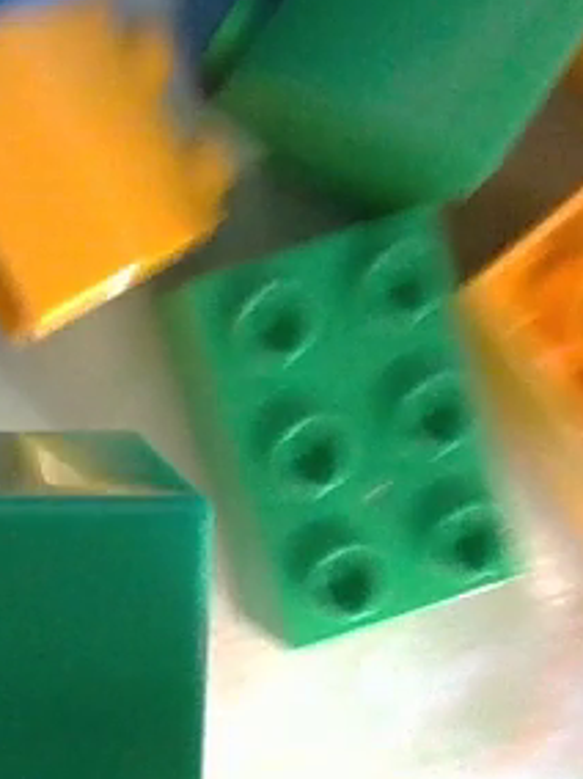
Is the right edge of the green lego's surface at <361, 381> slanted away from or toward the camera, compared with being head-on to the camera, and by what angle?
20° away from the camera
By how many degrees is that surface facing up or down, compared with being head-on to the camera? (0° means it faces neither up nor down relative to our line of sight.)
2° up
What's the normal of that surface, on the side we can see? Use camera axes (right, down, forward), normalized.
x=0.29, y=-0.03, z=-0.96
